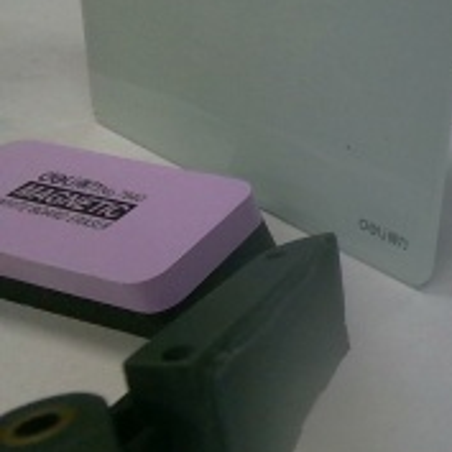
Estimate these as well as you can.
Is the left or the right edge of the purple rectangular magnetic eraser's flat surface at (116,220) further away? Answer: the left edge
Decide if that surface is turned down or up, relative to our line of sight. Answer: up
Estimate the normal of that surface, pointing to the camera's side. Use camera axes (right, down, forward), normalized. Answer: (-0.34, -0.74, -0.58)
